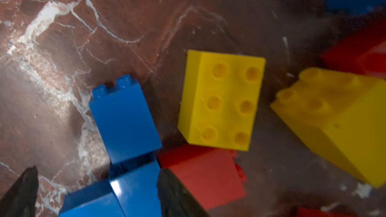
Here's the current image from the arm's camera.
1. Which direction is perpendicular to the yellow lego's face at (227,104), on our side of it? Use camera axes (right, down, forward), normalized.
(0.34, 0.33, -0.88)
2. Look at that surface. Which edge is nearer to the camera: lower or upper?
The upper edge
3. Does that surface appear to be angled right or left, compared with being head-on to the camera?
Right
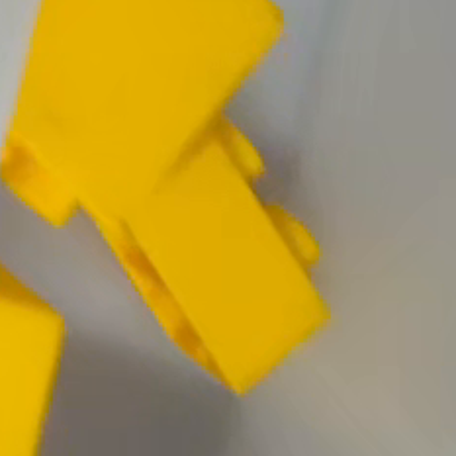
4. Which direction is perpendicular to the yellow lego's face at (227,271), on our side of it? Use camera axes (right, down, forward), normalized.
(0.55, 0.33, -0.76)
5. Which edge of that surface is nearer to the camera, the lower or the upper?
The upper edge
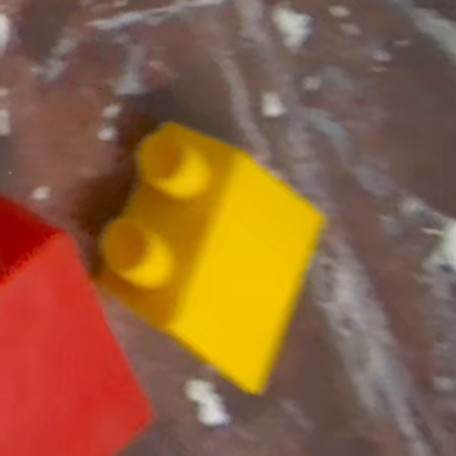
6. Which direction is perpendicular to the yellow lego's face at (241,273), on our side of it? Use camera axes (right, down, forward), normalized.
(0.72, 0.26, -0.64)
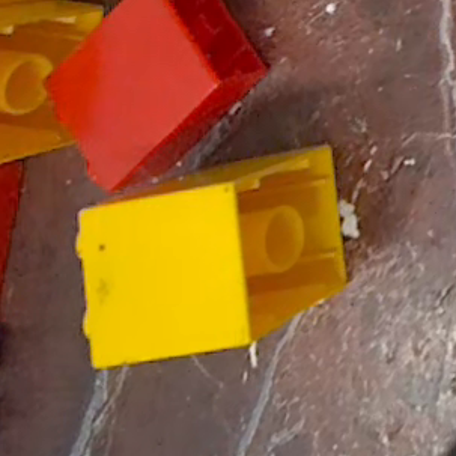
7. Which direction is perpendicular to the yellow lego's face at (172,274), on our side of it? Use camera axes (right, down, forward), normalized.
(-0.63, 0.23, -0.74)
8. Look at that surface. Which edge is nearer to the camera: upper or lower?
The upper edge
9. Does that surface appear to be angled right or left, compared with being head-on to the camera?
Left
